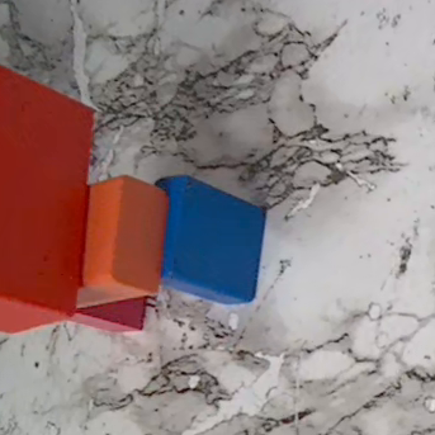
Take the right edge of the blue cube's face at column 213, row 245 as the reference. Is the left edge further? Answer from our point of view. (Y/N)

N

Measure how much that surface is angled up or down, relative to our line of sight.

6° up

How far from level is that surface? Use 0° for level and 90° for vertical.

85°

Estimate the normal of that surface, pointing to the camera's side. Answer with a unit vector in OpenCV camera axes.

(0.55, -0.11, -0.83)

